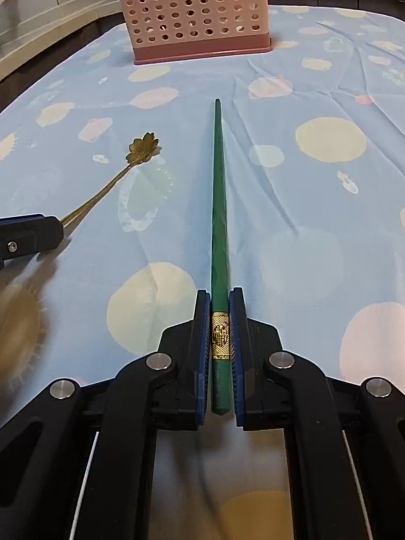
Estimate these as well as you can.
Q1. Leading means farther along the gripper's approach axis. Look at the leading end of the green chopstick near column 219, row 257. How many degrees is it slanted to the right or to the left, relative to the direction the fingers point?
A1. left by 1 degree

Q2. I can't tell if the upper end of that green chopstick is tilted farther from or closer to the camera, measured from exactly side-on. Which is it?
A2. farther

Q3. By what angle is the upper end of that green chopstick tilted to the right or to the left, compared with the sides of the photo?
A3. left by 1 degree

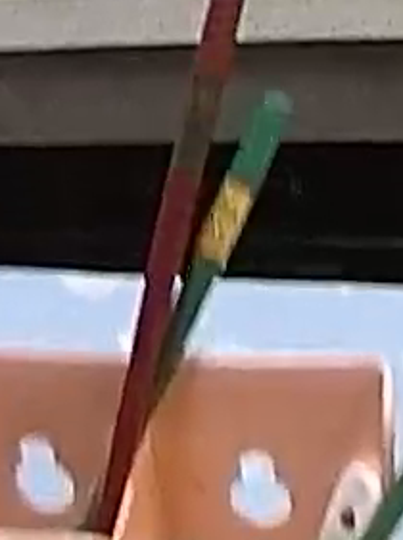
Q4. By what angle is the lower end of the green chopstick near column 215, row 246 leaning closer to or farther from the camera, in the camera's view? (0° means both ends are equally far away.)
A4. farther by 14 degrees

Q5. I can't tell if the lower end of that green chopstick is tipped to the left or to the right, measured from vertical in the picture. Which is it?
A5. left

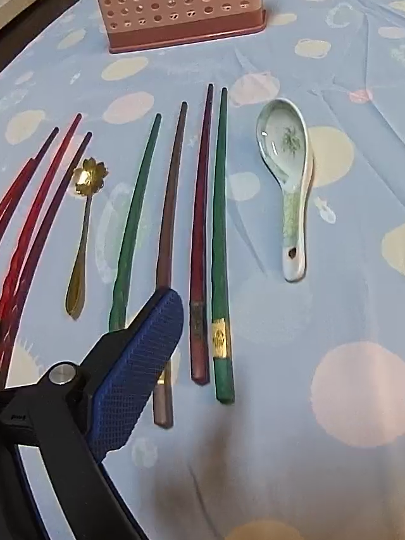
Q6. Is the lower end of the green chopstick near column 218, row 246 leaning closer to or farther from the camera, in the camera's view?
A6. closer

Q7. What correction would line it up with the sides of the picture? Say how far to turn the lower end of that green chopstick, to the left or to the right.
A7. 0 degrees

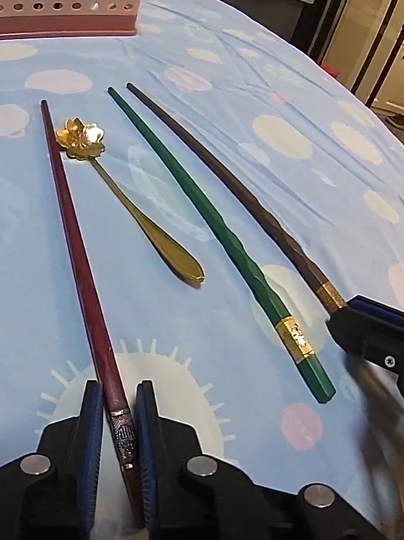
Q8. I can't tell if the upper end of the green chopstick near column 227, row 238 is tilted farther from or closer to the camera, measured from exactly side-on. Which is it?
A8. farther

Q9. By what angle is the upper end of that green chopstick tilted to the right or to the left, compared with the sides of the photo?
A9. left by 35 degrees

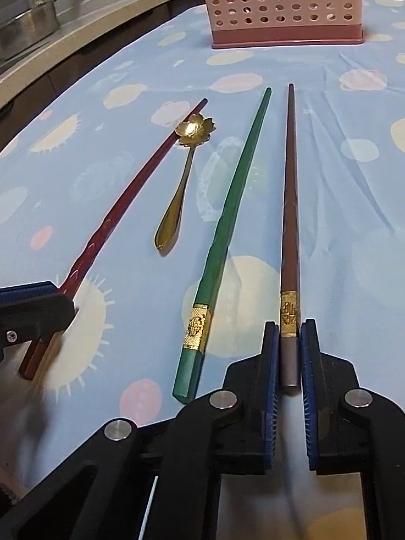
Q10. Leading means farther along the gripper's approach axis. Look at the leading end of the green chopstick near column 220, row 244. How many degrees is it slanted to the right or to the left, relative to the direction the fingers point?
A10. right by 6 degrees

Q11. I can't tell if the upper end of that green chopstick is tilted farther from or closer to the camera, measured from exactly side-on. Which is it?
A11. farther

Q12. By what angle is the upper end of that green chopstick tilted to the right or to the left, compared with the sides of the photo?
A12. right by 16 degrees

